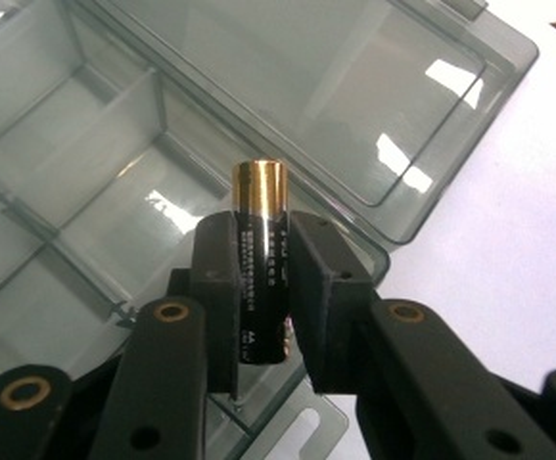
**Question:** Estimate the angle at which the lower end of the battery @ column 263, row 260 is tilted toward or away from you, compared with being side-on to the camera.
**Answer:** toward me by 3°

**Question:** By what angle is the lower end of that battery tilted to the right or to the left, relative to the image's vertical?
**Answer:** to the right by 2°

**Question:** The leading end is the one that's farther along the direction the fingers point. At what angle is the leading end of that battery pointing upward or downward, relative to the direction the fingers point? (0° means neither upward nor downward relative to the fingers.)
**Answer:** upward by 65°

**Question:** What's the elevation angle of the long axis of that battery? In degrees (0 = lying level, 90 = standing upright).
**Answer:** 8°

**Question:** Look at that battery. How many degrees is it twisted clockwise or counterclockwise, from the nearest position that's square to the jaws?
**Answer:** counterclockwise by 1°

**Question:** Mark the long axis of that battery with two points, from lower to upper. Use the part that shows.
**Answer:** column 265, row 363 and column 260, row 160

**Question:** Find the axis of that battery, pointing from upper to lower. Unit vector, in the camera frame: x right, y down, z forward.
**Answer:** [0.03, 0.99, -0.12]

